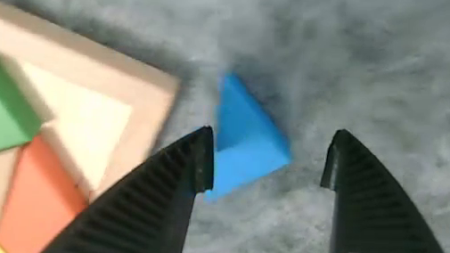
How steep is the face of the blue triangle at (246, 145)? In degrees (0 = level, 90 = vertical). 7 degrees
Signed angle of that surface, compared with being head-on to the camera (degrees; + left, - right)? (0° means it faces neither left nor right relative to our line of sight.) 9
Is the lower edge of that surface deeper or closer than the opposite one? deeper
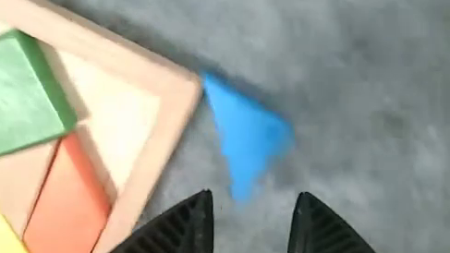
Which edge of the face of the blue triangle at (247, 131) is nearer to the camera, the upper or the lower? upper
